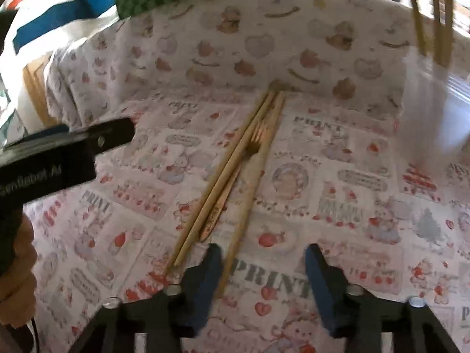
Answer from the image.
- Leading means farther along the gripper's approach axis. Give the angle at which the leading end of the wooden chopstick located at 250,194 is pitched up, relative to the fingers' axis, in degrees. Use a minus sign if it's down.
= 38
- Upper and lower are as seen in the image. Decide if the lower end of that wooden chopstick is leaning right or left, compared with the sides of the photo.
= Left.
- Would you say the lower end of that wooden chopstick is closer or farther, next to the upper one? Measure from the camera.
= Closer.
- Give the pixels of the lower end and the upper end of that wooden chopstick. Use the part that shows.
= 218,297 and 283,92
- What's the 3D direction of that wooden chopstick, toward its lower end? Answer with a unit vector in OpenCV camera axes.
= [-0.29, 0.73, -0.62]
